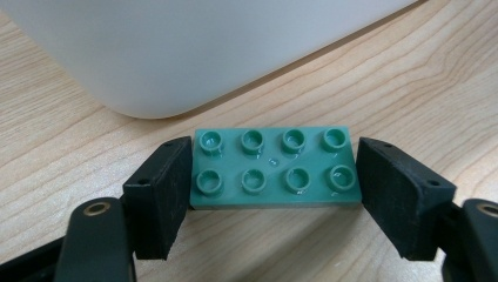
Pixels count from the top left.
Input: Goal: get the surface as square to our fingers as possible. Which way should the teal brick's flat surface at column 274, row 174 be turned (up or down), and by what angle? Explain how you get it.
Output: Normal (right, down, forward): x=-0.01, y=-0.43, z=-0.91
Fingers: x=0.00, y=-0.30, z=0.95
Result: Turn it down by 43 degrees
